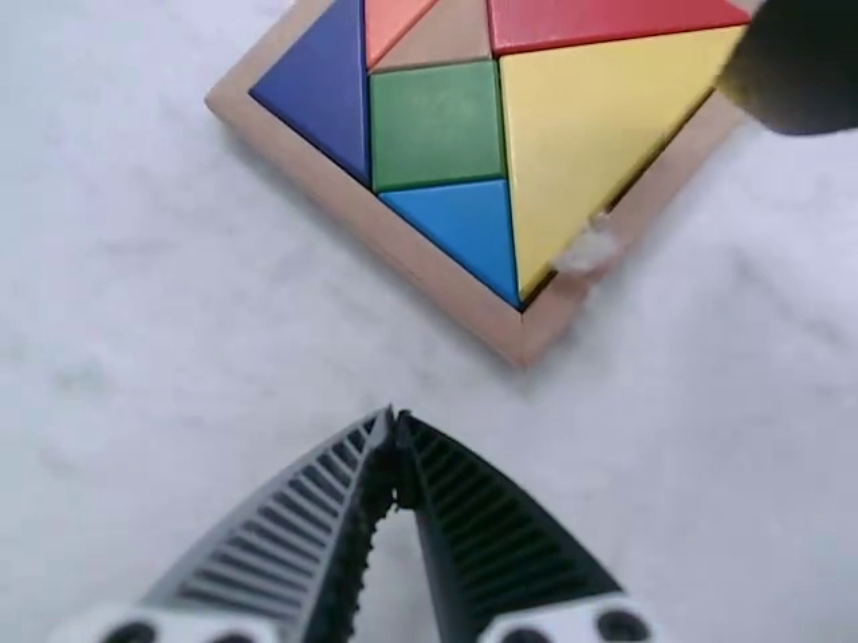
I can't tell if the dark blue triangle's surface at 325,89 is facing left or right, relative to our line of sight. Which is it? Left
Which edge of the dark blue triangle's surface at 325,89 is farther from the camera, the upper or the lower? The upper edge
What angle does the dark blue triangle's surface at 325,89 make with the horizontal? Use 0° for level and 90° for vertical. 2 degrees
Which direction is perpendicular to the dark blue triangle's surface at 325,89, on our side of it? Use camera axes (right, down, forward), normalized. [-0.19, -0.19, -0.96]
